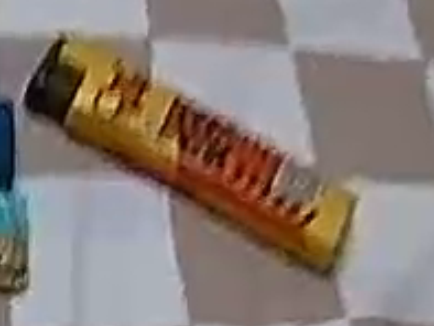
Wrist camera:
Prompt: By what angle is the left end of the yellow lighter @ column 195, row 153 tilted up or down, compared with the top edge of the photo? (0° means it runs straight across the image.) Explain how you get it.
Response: Ends: left column 38, row 60; right column 349, row 250
Result: 32° up

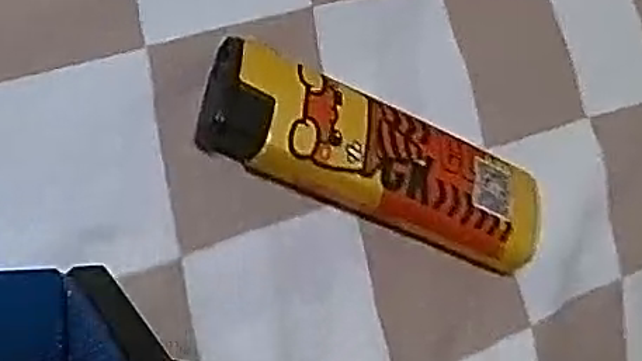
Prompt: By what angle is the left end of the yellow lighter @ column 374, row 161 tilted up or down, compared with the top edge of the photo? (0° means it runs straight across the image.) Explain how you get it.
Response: Ends: left column 205, row 84; right column 538, row 240
Result: 25° up

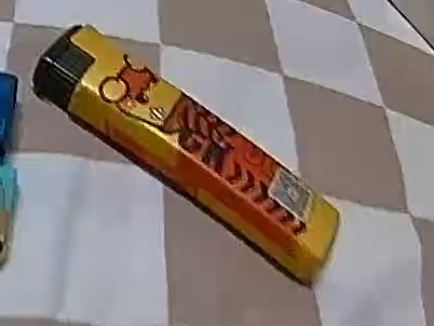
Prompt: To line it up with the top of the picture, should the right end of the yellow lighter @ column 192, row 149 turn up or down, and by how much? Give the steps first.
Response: Ends: right column 327, row 262; left column 48, row 46
Result: Turn it 38° up

